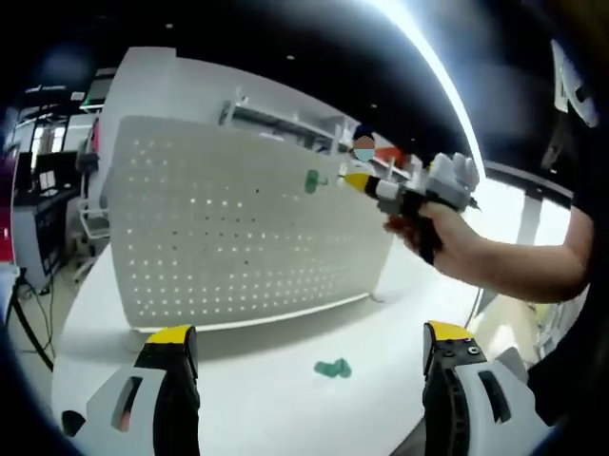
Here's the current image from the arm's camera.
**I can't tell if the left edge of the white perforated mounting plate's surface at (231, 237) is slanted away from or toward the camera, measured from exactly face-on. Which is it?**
Toward

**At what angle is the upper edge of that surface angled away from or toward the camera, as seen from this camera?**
Toward by 20 deg

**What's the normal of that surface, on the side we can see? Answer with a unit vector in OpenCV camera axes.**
x=0.55, y=0.30, z=-0.78

